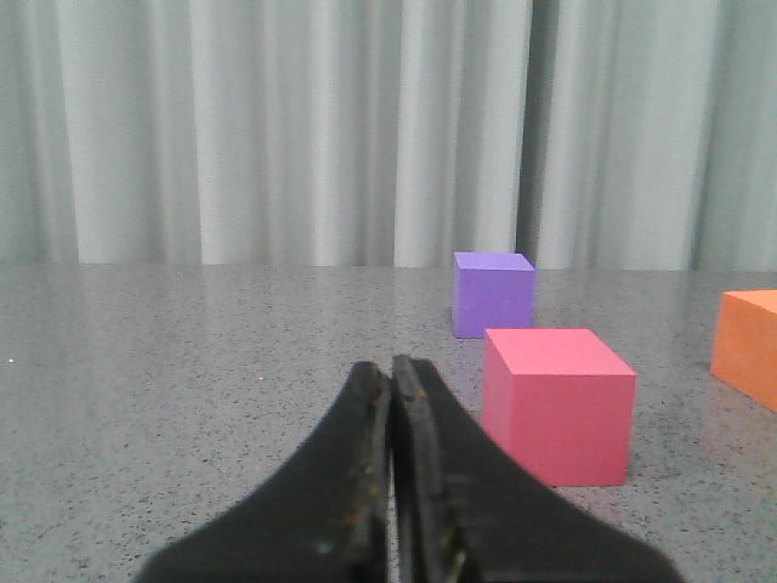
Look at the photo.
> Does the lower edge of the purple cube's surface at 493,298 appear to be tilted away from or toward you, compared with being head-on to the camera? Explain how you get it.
Normal (right, down, forward): x=-0.03, y=0.29, z=-0.96
Result: Away
